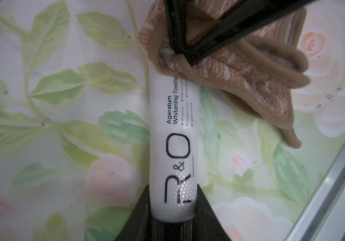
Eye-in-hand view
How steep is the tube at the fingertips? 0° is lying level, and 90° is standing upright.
9°.
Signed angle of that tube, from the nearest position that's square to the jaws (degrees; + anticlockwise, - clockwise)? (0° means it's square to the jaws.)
-2
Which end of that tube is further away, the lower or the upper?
Upper.
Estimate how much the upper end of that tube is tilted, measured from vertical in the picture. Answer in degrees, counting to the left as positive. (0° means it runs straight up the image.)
-1
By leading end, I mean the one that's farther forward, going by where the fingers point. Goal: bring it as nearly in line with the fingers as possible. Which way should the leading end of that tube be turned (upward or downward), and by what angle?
Turn it down by 46°.
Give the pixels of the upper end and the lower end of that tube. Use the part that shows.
(176, 71) and (174, 223)
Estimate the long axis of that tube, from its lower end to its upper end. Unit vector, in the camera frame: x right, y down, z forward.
x=0.02, y=-0.96, z=0.27
